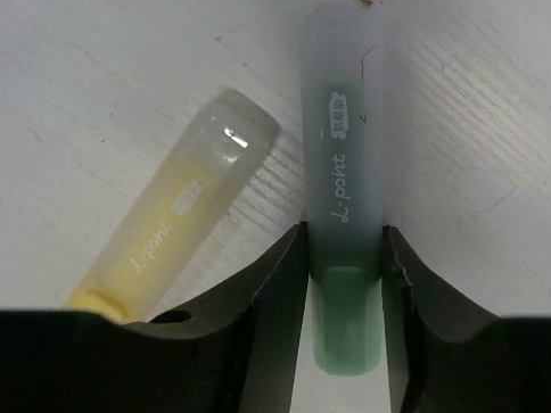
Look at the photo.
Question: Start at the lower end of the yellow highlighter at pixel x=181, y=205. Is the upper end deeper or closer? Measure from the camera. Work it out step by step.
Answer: Ends: upper x=253, y=102; lower x=100, y=323
Axis, lower to upper (right, down, forward): x=0.56, y=-0.78, z=-0.27
Result: Closer

